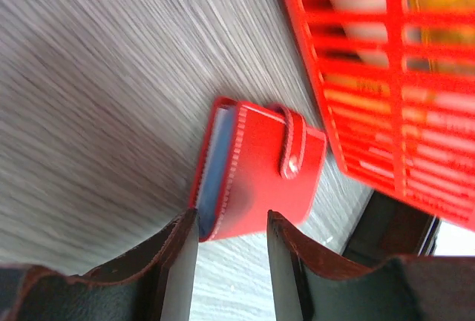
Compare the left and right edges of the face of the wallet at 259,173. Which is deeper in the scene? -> right
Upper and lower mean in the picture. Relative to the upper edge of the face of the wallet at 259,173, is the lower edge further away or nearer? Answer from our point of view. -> further away
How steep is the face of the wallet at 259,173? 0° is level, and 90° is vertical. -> 1 degree
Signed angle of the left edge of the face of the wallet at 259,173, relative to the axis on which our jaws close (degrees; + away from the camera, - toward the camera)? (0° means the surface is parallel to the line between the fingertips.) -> -45
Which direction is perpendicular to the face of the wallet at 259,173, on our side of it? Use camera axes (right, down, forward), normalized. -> [0.71, 0.25, -0.66]
